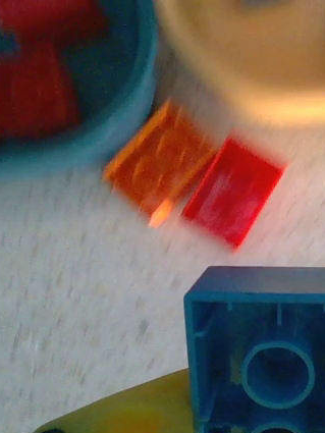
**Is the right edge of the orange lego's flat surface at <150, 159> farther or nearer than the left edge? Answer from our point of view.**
Nearer

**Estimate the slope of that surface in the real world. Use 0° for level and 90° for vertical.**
3°

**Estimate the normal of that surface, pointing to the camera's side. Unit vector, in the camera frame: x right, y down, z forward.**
(-0.14, -0.04, -0.99)

